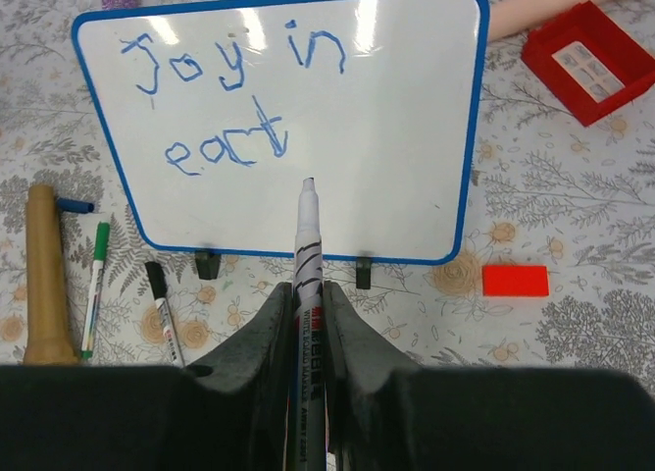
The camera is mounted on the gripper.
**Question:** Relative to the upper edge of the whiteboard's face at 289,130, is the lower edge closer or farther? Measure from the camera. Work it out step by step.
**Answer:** Normal (right, down, forward): x=-0.17, y=0.54, z=-0.82
Result: Farther.

